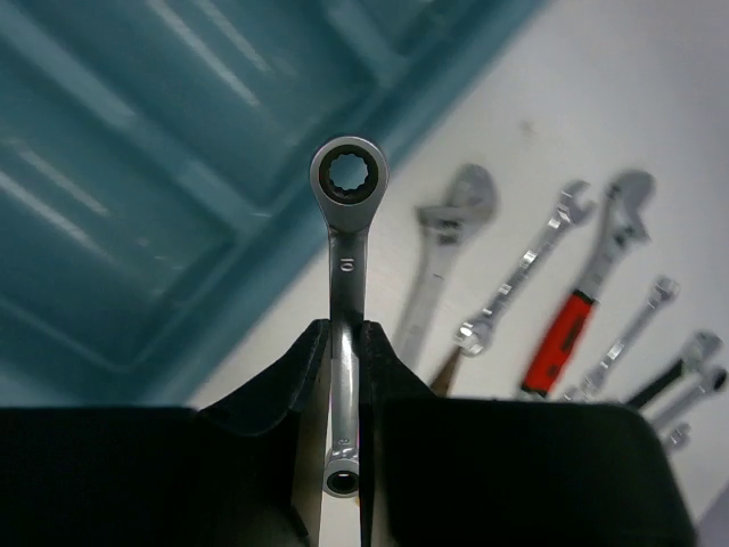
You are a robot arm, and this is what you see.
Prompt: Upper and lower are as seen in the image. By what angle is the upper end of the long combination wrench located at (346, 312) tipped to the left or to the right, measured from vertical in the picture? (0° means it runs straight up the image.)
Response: 1 degree to the right

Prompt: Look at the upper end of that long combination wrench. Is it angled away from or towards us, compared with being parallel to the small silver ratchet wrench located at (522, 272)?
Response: towards us

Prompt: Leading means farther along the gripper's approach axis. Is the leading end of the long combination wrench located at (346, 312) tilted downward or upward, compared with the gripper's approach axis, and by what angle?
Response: 65 degrees upward

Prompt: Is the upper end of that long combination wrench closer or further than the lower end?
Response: closer

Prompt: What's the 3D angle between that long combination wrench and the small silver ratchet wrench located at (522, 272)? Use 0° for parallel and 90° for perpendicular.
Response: 42 degrees

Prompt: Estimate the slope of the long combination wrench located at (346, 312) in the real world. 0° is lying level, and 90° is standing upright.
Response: 10 degrees

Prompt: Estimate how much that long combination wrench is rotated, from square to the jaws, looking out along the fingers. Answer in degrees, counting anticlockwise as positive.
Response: -2

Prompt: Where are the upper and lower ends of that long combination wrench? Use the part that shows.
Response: (350, 136) and (342, 497)

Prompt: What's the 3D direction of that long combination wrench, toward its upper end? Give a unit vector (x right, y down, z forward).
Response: x=0.04, y=-0.91, z=-0.41

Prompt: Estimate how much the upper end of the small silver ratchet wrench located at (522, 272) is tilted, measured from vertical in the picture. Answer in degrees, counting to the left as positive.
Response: -37

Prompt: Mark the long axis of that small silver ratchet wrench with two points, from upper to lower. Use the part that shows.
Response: (589, 184) and (460, 352)

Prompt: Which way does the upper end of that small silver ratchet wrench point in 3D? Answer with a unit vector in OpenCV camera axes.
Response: x=0.61, y=-0.79, z=0.01

